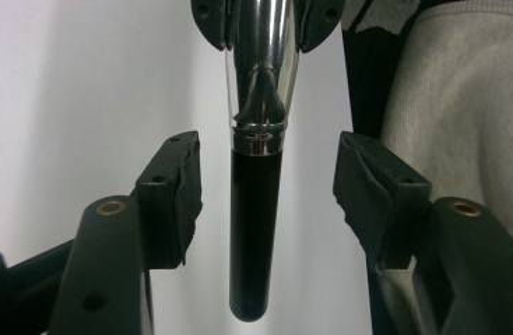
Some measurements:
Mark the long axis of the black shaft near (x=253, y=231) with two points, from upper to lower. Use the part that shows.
(x=257, y=151) and (x=249, y=320)
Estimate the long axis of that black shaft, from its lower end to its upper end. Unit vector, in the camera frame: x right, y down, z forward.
(0.04, -0.92, -0.39)
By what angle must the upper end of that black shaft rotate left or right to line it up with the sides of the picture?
turn it left by 2°
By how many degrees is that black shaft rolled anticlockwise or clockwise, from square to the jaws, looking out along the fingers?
clockwise by 1°
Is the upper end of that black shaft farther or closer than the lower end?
closer
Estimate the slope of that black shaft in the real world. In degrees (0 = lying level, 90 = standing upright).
39°
